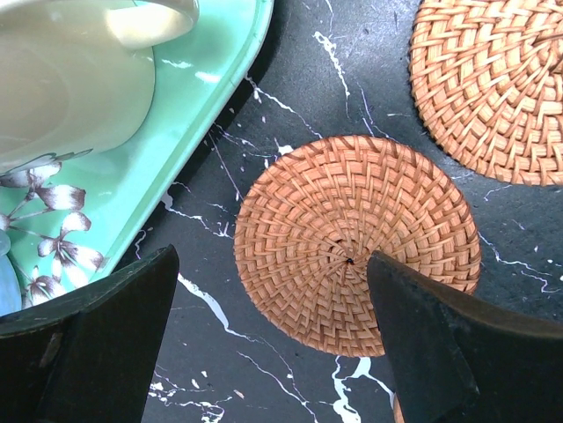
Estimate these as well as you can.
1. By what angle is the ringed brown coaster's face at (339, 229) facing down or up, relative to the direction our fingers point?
up by 33 deg
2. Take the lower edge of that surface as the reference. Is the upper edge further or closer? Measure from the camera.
closer
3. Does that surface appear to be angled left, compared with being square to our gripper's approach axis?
yes
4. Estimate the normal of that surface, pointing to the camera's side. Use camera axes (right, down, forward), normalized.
x=-0.23, y=0.28, z=-0.93
